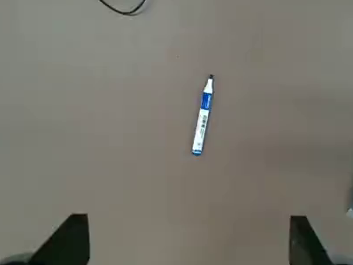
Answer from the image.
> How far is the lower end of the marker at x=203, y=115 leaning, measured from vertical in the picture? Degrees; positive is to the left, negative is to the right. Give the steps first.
Ends: lower x=195, y=155; upper x=211, y=74
Result: 11
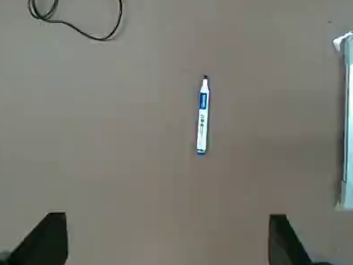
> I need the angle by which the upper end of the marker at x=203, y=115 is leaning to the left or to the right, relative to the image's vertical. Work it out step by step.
Ends: upper x=205, y=75; lower x=201, y=154
Result: Right by 3°
